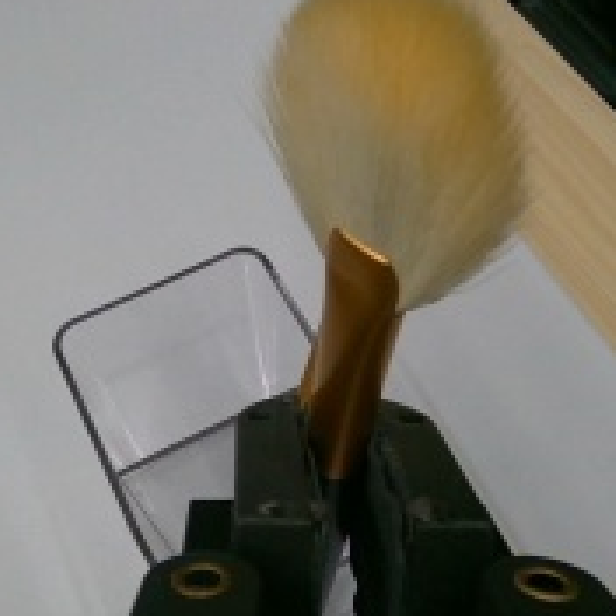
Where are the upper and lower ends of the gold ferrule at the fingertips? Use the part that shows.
x=375, y=236 and x=329, y=481
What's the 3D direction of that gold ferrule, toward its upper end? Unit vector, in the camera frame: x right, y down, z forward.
x=0.11, y=-0.84, z=-0.53
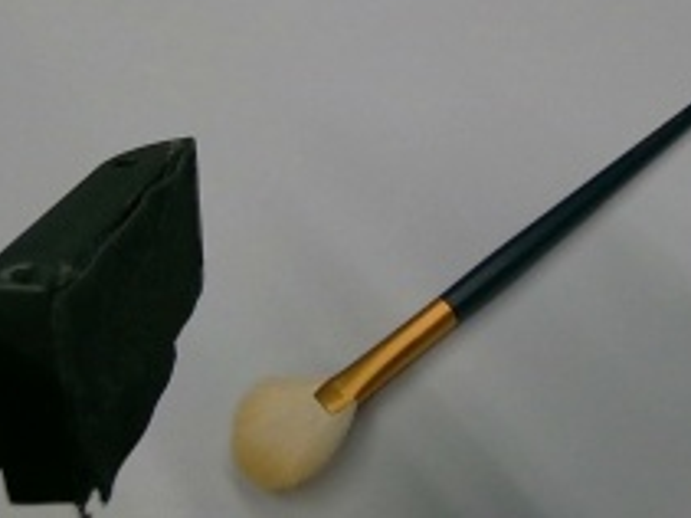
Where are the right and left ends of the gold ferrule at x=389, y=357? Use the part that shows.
x=451, y=308 and x=324, y=407
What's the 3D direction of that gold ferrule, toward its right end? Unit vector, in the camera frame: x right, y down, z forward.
x=0.80, y=-0.54, z=0.26
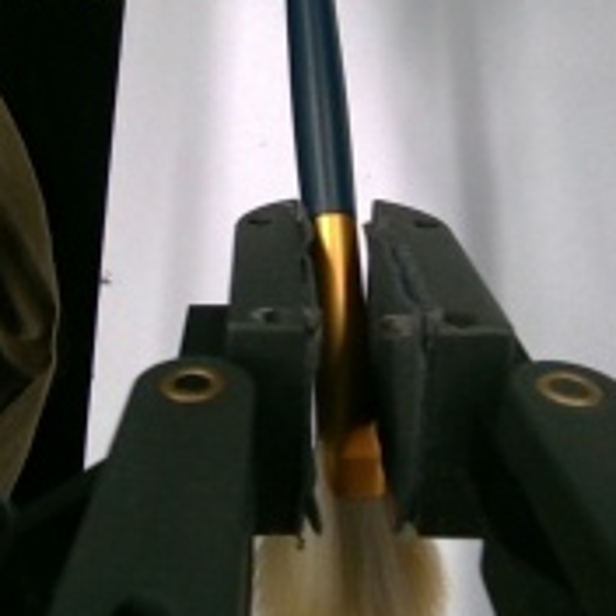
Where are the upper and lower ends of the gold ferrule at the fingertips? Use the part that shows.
x=336, y=214 and x=352, y=498
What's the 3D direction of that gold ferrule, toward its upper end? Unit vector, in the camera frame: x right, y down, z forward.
x=-0.04, y=-0.99, z=0.16
